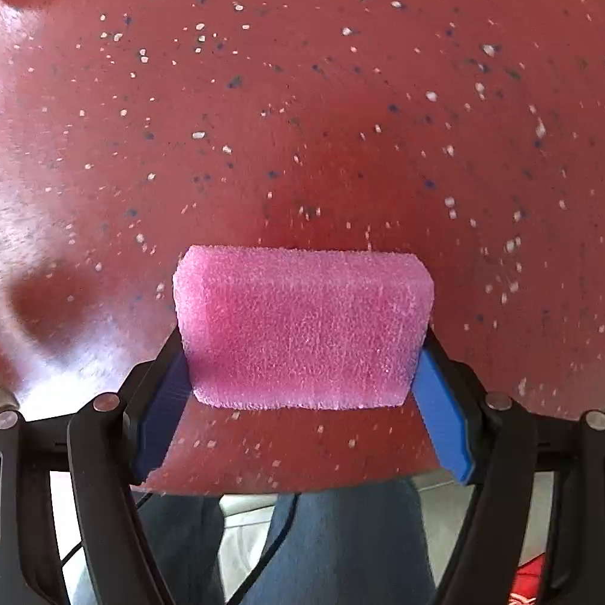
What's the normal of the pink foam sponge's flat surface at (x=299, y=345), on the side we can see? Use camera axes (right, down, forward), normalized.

(0.00, 0.46, -0.89)

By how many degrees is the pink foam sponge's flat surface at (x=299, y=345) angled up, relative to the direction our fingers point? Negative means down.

-2

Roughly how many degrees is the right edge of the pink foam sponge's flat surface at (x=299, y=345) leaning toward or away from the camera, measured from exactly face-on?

0°

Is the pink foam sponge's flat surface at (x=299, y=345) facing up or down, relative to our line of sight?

down

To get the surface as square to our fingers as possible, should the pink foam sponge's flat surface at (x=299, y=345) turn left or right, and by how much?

0°

